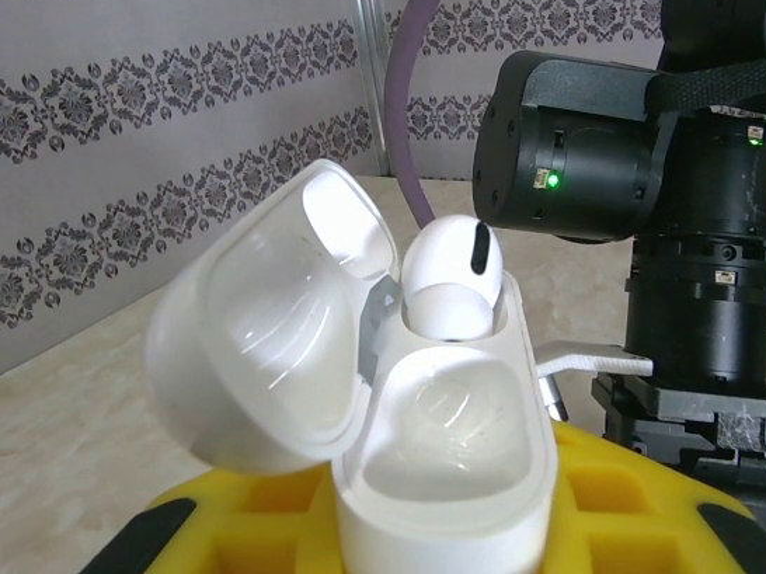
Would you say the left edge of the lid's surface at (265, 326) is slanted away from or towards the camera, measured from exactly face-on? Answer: towards
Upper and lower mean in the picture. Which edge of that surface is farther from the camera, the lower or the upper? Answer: upper
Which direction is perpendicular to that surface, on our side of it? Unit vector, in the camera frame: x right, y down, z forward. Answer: x=0.74, y=-0.51, z=-0.44
